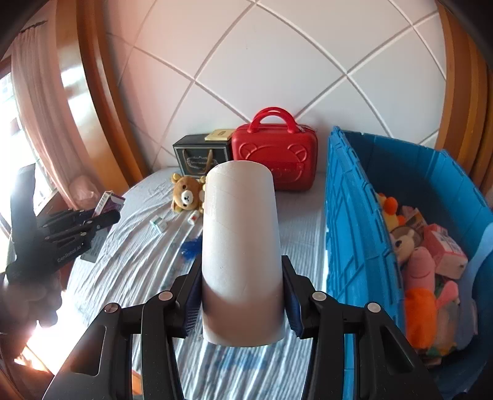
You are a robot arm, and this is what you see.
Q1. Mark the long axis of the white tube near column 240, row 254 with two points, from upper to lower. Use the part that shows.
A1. column 236, row 161 and column 245, row 347

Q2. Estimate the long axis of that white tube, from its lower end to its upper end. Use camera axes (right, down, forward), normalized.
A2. [-0.06, -0.90, 0.42]

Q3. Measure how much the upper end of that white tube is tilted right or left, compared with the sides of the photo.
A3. left by 3°

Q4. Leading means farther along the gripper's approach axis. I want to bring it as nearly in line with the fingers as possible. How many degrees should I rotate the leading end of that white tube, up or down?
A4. turn it down by 53°

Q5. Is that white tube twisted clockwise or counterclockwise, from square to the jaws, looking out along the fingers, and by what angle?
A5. counterclockwise by 4°

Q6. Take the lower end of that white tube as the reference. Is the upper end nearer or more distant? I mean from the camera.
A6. more distant

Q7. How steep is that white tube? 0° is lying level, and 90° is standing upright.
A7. 24°

